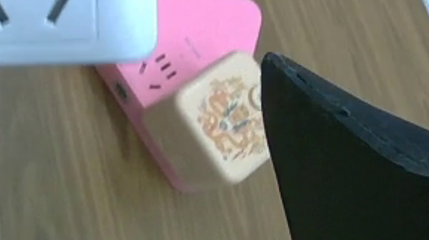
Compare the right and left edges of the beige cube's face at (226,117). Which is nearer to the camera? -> Left
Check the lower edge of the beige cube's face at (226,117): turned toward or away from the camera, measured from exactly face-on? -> Toward
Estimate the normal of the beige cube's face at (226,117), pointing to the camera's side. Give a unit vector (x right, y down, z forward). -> [0.43, -0.18, -0.89]
